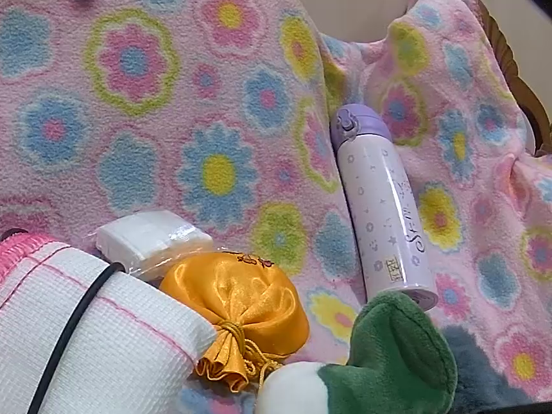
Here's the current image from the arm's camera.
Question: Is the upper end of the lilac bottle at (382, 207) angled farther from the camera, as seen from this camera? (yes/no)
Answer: Yes

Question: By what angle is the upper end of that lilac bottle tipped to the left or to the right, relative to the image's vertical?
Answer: Left by 15 degrees

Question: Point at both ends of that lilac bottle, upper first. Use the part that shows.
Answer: (348, 104) and (404, 313)

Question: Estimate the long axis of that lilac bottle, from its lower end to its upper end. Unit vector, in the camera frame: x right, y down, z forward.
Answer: (-0.11, -0.85, 0.52)

